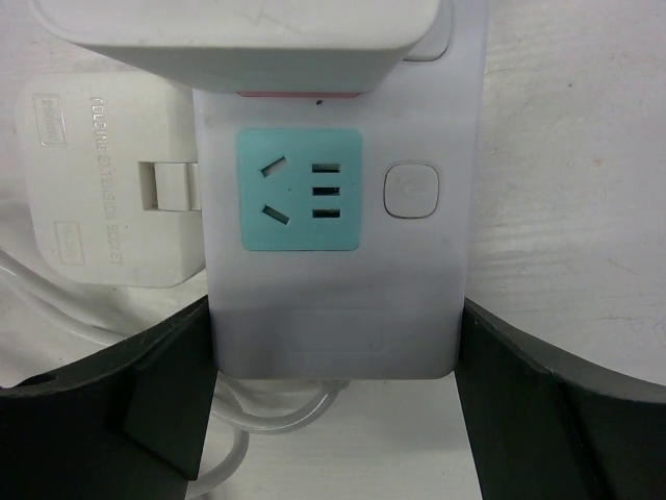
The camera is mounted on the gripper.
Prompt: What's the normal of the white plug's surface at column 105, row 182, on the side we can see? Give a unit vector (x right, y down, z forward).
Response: [-0.08, 0.24, -0.97]

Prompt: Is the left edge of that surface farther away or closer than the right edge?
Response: Farther away.

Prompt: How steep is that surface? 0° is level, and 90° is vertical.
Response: 3 deg.

